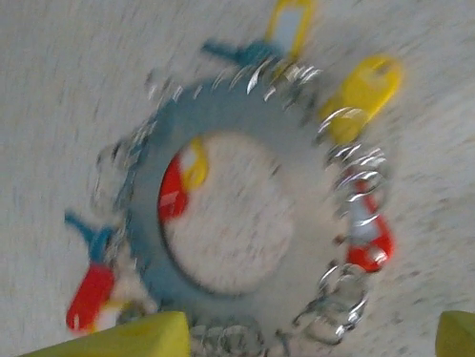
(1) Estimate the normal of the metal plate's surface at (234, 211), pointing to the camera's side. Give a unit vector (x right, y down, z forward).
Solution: (-0.51, -0.07, -0.85)
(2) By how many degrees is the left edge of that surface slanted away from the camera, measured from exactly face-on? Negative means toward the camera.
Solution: 31
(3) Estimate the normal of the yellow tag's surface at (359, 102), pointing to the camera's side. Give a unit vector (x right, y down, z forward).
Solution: (-0.54, -0.04, -0.84)
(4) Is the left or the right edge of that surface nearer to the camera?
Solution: Right.
